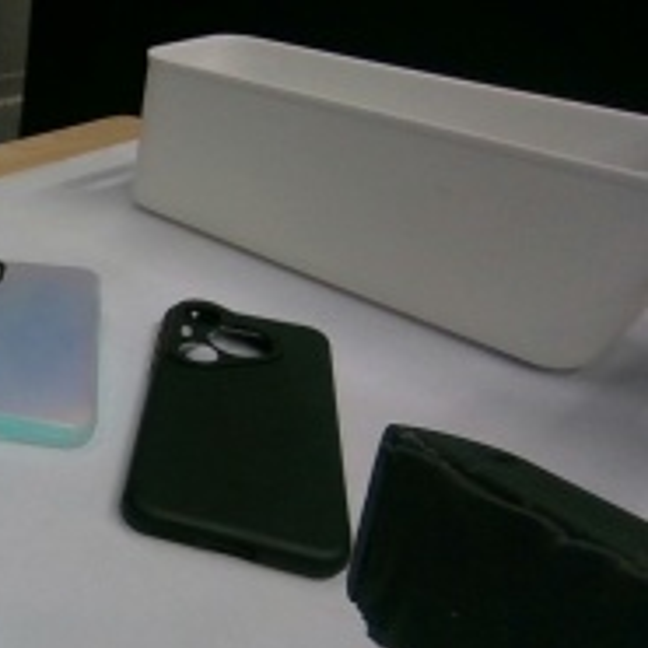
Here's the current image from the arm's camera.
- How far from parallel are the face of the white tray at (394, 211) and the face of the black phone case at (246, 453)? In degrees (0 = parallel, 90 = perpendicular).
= 87 deg.
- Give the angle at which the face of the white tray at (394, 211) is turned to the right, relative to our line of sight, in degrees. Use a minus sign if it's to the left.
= -24
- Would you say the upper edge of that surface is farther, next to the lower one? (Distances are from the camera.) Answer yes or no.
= No.
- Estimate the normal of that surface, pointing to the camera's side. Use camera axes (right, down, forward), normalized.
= x=-0.46, y=0.33, z=-0.82
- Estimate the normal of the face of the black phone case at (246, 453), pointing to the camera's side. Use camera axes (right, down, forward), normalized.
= x=0.29, y=-0.84, z=-0.45
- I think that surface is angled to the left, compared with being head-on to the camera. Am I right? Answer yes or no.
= No.
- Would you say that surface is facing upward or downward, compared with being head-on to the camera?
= Up.
